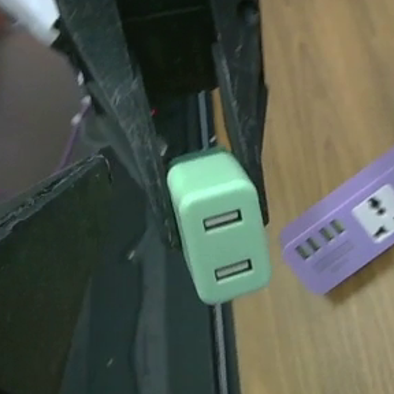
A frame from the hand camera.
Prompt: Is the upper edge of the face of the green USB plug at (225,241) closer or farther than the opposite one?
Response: Closer.

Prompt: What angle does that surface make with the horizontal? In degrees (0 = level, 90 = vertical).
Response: 56°.

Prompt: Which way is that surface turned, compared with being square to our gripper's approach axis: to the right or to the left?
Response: To the right.

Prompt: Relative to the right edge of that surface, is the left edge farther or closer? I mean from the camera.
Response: Closer.

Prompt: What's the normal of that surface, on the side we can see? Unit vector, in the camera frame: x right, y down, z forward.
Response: (0.15, 0.30, -0.94)

